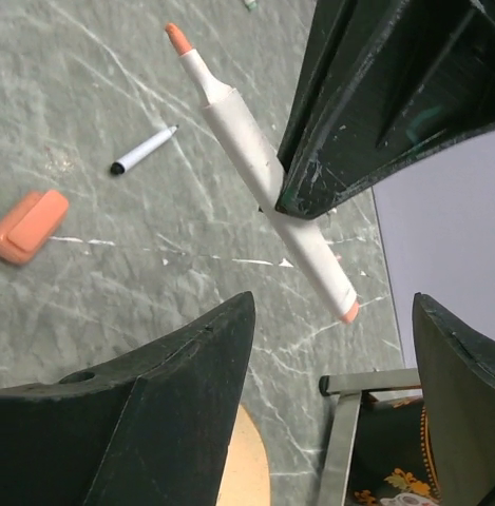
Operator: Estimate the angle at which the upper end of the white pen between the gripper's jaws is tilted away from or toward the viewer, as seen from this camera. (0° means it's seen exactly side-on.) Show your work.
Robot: Ends: upper (168,24); lower (352,320)
Axis, lower to upper (right, down, forward): x=-0.53, y=-0.75, z=-0.40
Result: toward by 20°
